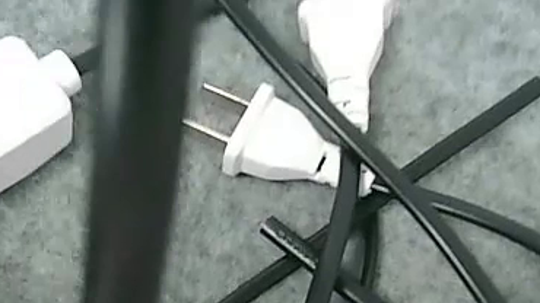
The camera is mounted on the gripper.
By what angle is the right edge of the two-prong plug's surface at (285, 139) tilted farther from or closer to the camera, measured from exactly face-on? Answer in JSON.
{"direction": "farther", "degrees": 15}
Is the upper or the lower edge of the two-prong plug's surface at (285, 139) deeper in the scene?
upper
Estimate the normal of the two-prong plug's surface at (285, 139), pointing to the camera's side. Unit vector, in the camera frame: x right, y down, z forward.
x=0.22, y=-0.42, z=-0.88
